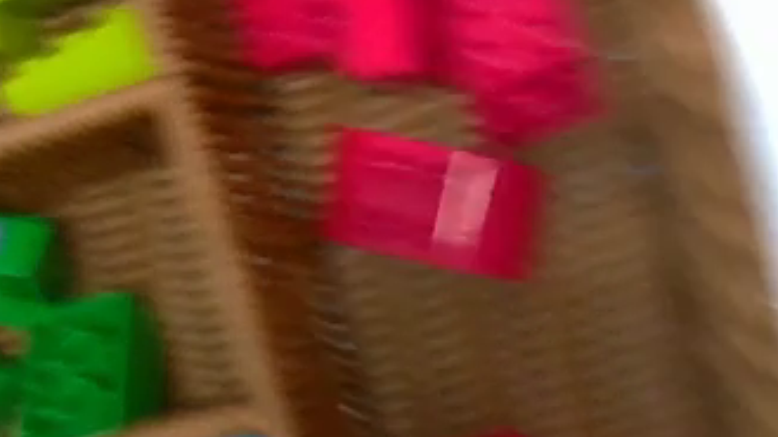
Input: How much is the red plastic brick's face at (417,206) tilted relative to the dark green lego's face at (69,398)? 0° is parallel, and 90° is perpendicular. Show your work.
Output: Normal (right, down, forward): (-0.35, 0.00, -0.94)
Other normal: (-0.39, -0.52, -0.76)
Result: 32 degrees.
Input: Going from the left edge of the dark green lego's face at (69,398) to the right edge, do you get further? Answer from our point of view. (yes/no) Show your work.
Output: Normal (right, down, forward): (-0.39, -0.52, -0.76)
Result: No.
